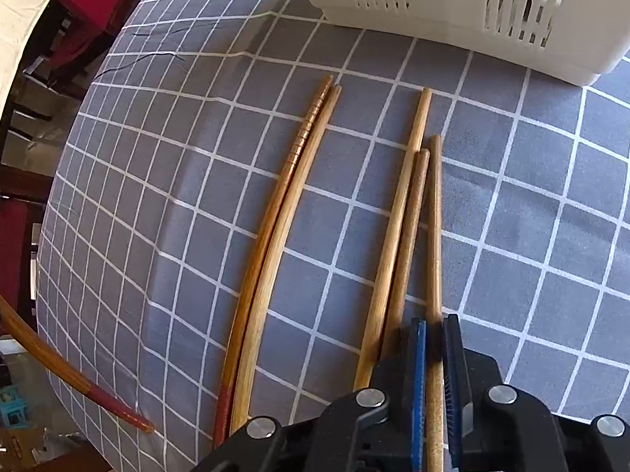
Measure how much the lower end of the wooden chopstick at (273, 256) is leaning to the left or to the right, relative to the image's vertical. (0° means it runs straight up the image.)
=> to the left by 16°
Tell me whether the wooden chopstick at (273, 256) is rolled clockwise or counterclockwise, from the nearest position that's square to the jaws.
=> clockwise
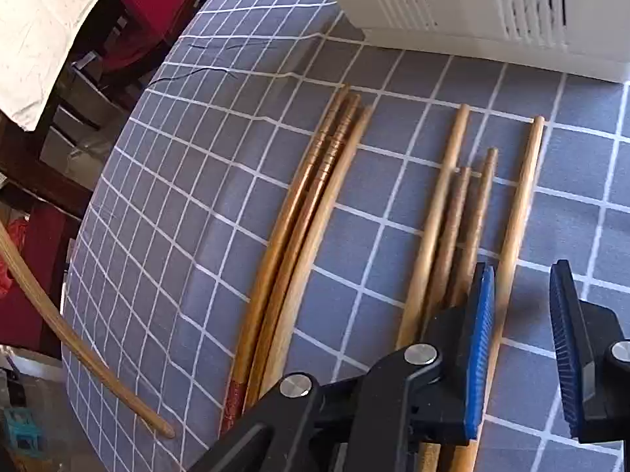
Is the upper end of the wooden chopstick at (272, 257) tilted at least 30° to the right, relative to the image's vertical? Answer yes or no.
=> no
